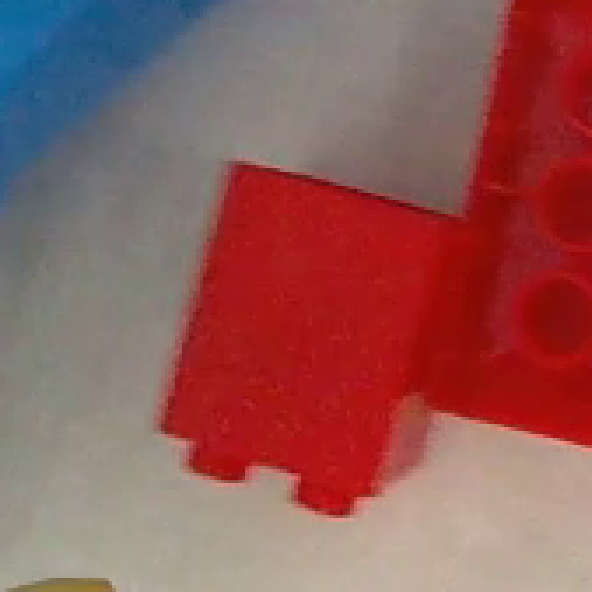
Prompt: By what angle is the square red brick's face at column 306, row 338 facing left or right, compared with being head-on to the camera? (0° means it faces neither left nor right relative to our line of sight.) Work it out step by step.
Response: Normal (right, down, forward): [-0.28, 0.02, -0.96]
Result: left by 16 degrees

